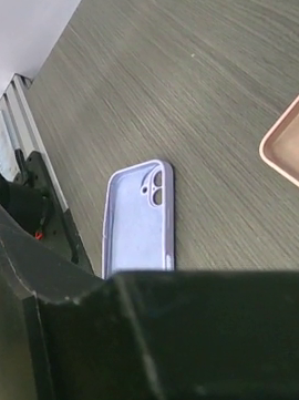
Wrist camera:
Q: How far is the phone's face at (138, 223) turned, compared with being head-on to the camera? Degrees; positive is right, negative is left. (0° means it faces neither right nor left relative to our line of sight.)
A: -48
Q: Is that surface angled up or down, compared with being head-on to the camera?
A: up
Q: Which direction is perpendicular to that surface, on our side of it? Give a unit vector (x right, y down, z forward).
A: (-0.72, -0.23, -0.66)
